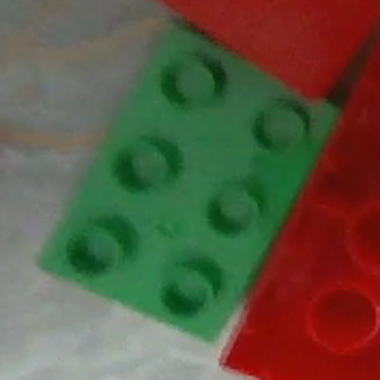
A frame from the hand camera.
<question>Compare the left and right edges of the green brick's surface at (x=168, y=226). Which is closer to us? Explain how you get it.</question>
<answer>Normal (right, down, forward): [-0.25, 0.19, -0.95]
Result: right</answer>
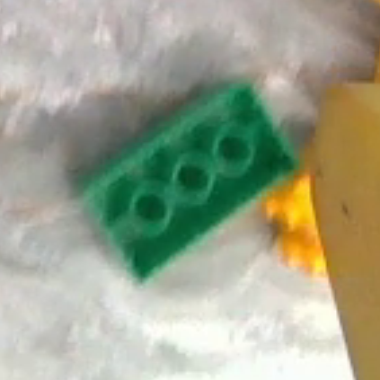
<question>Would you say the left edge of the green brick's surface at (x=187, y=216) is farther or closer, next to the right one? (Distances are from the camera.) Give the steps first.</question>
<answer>Normal (right, down, forward): [0.28, 0.03, -0.96]
Result: closer</answer>
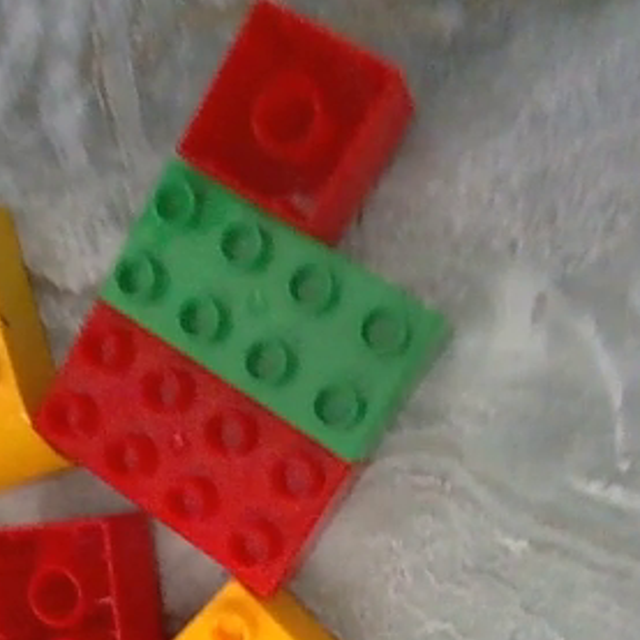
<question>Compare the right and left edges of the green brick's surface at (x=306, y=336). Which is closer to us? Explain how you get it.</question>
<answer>Normal (right, down, forward): [-0.22, -0.09, -0.97]
Result: right</answer>
